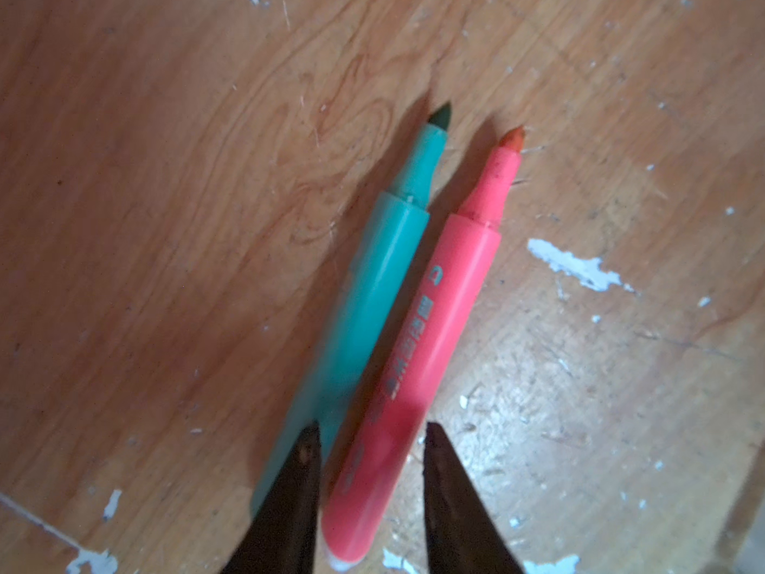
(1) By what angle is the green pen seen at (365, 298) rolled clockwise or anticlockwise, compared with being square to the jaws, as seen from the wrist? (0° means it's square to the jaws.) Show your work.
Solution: Ends: upper (452, 107); lower (262, 523)
Axis, lower to upper (right, down, forward): (0.44, -0.88, -0.19)
Fingers: (-0.06, -0.56, 0.83)
Result: 27° clockwise.
